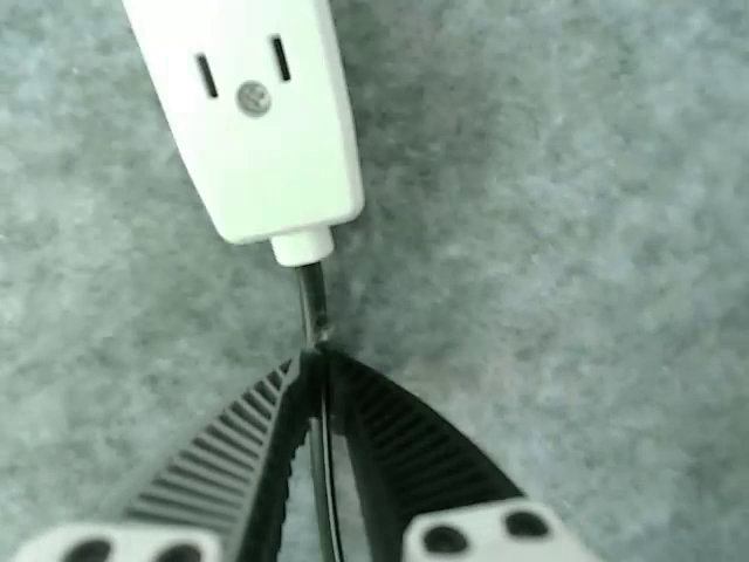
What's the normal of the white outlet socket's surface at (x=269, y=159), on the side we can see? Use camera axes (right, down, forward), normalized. [0.00, 0.52, -0.85]
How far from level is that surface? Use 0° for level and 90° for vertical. 21°.
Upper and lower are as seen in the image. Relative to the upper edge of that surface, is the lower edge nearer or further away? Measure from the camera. Further away.
